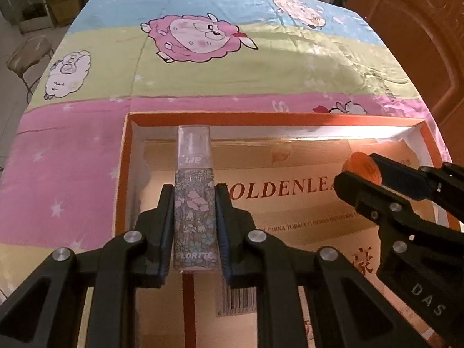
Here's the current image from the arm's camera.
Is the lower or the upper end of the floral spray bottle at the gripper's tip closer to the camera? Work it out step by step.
Ends: lower (x=197, y=272); upper (x=192, y=125)
Axis, upper to lower (right, down, forward): [0.12, 0.86, -0.50]
Result: Lower.

